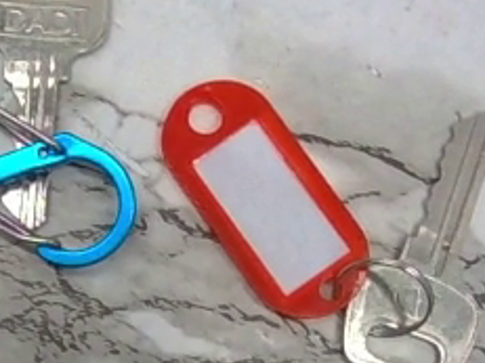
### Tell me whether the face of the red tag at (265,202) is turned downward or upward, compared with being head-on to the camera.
Upward

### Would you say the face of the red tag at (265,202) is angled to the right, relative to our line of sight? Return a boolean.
True

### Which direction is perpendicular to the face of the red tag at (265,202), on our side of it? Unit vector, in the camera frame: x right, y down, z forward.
[0.13, -0.23, -0.96]

